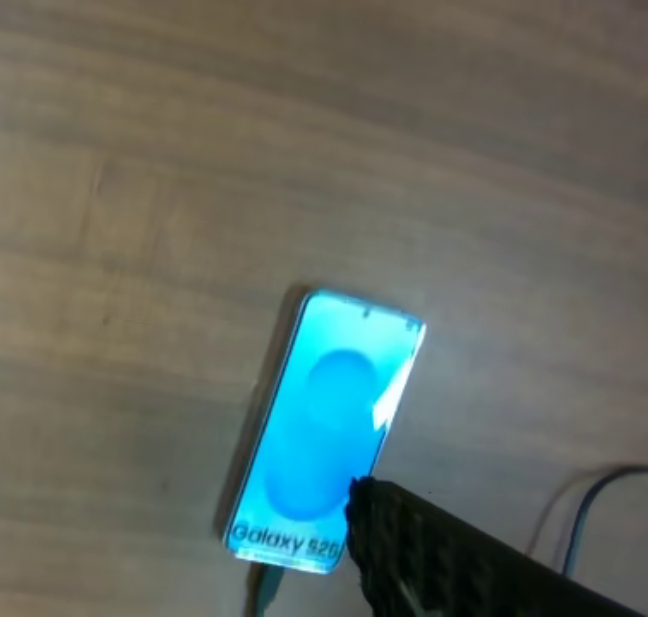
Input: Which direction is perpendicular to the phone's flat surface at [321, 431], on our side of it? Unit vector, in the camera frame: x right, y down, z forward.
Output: [0.47, 0.14, -0.87]
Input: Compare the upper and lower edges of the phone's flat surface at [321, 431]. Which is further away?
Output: Lower
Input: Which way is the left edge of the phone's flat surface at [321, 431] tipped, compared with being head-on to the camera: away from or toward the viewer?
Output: Toward
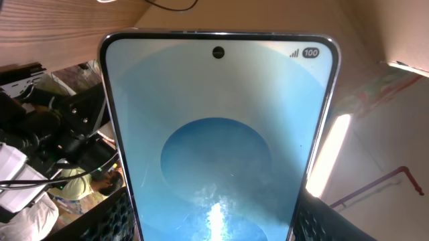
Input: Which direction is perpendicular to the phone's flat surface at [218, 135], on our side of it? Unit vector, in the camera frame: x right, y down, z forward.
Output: [-0.02, 0.40, -0.92]
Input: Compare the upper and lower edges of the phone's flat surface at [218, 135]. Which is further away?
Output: Lower
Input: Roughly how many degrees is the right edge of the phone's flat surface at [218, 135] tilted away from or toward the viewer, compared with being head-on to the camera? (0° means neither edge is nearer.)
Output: 0 deg
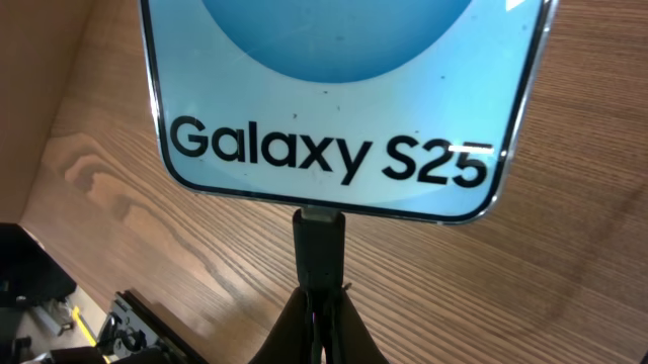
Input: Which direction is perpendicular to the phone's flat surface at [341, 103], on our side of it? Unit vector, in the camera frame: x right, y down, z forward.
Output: [-0.19, 0.34, -0.92]
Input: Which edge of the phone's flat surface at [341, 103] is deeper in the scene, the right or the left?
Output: Left
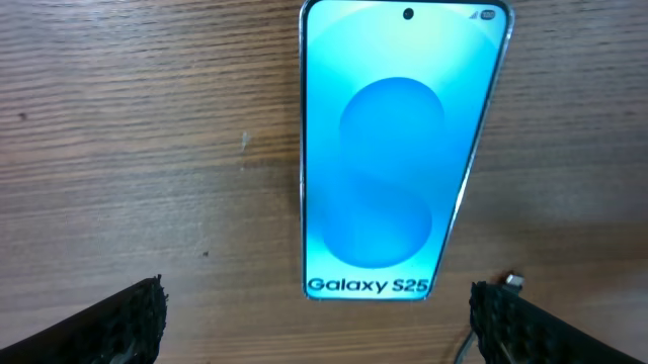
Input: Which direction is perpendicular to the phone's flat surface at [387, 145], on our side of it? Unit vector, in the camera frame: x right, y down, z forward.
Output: [0.01, 0.51, -0.86]
